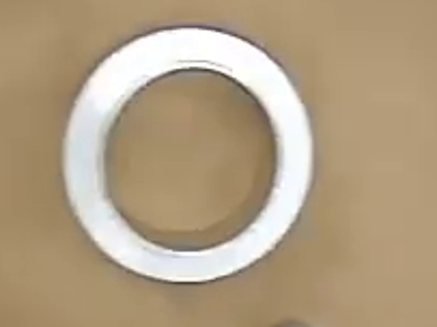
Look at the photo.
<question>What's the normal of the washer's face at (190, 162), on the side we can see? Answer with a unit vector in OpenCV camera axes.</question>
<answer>[0.14, 0.18, -0.97]</answer>
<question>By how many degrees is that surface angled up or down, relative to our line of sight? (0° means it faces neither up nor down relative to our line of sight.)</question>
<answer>10 degrees down</answer>
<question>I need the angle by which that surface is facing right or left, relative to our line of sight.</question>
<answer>6 degrees right</answer>
